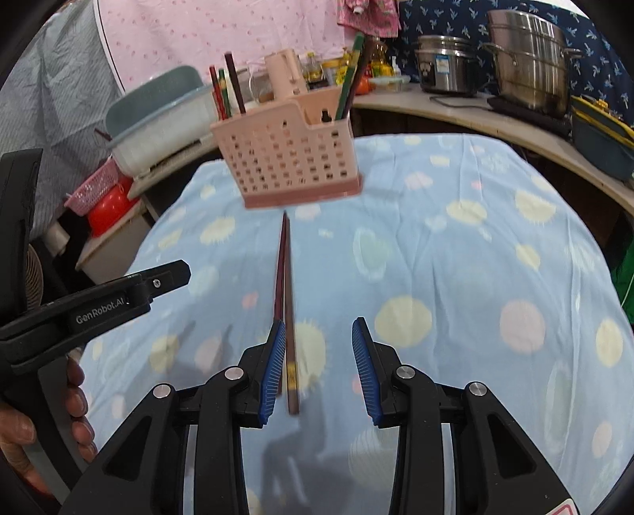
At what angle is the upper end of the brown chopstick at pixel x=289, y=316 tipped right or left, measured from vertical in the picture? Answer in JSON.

{"direction": "left", "degrees": 2}

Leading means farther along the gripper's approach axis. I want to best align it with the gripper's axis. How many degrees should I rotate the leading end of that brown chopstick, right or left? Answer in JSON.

{"turn": "right", "degrees": 7}

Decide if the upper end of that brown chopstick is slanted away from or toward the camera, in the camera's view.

away

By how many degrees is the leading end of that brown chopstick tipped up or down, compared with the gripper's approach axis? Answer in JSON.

{"direction": "up", "degrees": 27}

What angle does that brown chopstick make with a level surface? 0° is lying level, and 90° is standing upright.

4 degrees

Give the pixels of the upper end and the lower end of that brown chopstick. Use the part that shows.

x=287, y=216 and x=294, y=414

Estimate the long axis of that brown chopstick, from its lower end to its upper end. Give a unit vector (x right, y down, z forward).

[-0.10, -0.64, 0.76]

